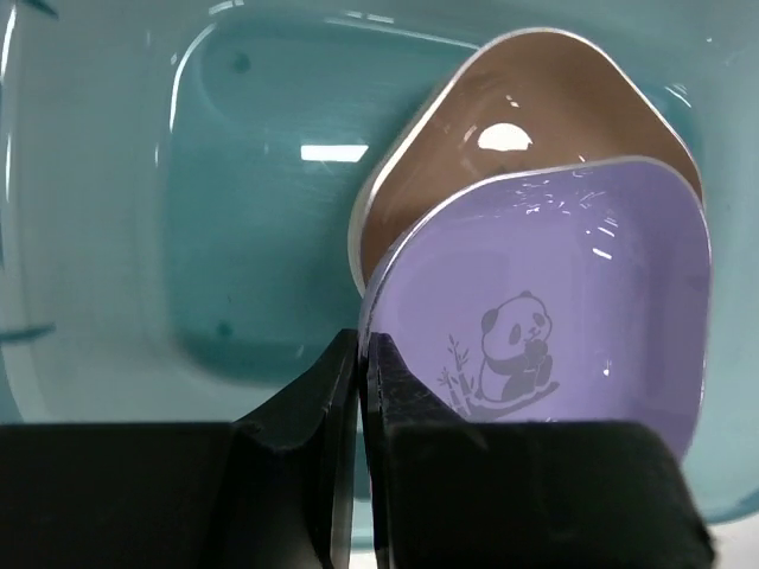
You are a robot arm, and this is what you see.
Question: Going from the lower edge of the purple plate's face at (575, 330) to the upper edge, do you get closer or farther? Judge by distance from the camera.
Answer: closer

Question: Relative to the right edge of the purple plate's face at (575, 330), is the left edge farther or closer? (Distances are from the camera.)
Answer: closer

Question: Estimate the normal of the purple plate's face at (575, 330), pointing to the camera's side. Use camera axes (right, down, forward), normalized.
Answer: [0.23, 0.20, -0.95]

